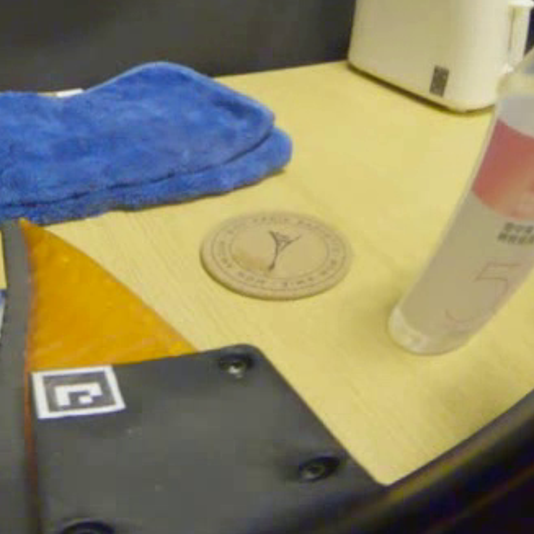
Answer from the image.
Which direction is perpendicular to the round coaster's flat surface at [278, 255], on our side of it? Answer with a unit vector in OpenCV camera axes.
[0.19, -0.72, -0.67]

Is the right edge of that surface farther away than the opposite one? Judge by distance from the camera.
yes

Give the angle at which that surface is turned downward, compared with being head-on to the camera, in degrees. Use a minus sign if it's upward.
-49

